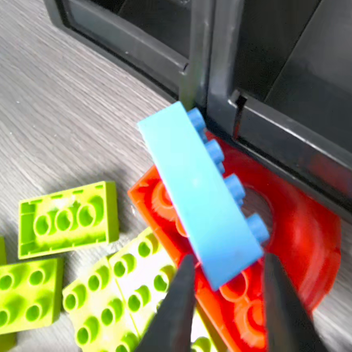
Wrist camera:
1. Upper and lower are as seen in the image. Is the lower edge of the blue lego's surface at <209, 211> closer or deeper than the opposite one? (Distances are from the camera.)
closer
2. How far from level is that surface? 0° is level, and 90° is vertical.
23 degrees
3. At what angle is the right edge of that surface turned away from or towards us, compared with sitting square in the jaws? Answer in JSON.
{"direction": "away", "degrees": 1}
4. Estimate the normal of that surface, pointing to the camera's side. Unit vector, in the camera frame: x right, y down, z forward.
[-0.16, -0.26, -0.95]
